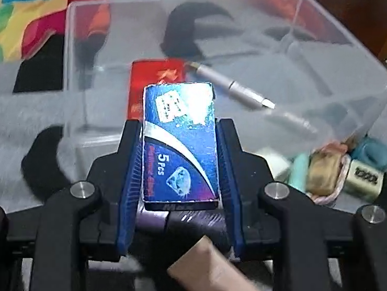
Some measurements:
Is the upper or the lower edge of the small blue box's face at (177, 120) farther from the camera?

The upper edge

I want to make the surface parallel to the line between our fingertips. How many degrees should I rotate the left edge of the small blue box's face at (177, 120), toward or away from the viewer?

Turn it toward the viewer by 1 degree

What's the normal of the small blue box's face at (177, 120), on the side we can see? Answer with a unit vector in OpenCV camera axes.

[0.02, -0.41, -0.91]

